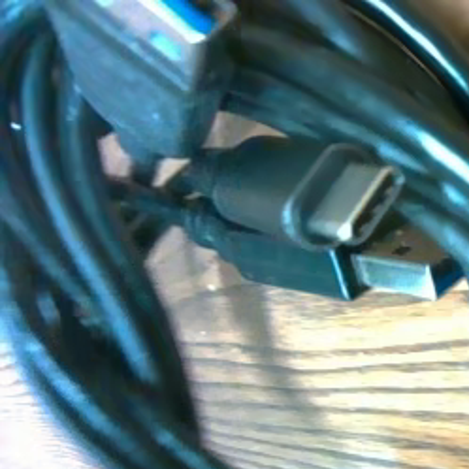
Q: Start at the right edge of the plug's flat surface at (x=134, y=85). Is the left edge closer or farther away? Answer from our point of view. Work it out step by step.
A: Normal (right, down, forward): (-0.70, 0.55, -0.45)
Result: Farther away.
